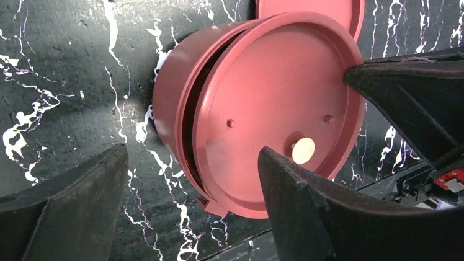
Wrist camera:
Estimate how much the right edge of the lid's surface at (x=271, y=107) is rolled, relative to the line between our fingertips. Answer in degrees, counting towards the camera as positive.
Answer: -23
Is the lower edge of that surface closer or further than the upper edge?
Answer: further
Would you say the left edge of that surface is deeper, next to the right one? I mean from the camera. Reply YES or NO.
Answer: NO
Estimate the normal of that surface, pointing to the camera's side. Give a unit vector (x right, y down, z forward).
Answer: [0.50, 0.32, -0.80]
